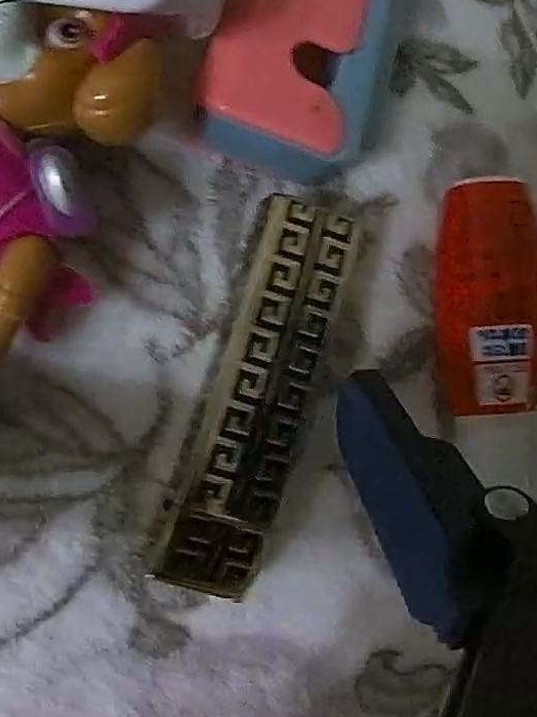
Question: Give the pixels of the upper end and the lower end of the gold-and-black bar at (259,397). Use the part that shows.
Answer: (317,195) and (190,593)

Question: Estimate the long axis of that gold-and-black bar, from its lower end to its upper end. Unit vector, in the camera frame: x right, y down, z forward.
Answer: [0.28, -0.95, 0.14]

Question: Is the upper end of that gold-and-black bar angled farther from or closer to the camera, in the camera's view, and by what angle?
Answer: 5° farther from the camera

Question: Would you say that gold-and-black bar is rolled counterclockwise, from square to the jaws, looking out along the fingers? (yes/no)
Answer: No

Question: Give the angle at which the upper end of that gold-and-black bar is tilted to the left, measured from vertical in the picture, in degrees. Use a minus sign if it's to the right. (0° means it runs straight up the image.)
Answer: -18

